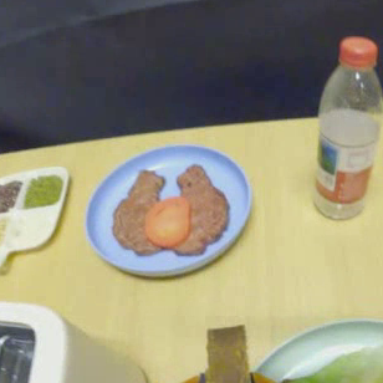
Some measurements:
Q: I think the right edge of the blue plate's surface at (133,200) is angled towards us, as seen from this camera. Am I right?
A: Yes.
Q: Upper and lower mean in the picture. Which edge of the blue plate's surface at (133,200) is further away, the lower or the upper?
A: Upper.
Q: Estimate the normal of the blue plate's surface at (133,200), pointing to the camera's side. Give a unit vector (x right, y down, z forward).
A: x=-0.19, y=-0.66, z=-0.72
